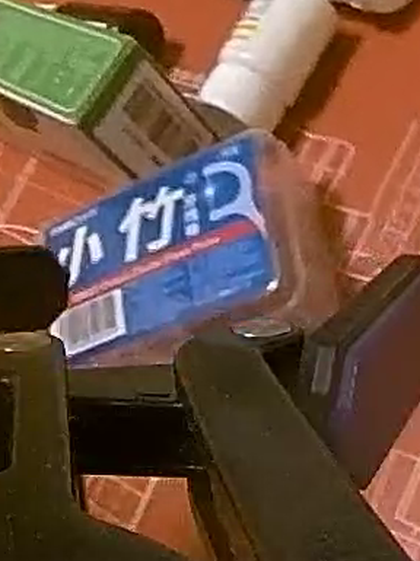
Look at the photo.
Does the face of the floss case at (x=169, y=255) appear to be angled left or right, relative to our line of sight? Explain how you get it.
Normal (right, down, forward): x=-0.54, y=-0.39, z=-0.75
Result: Left.
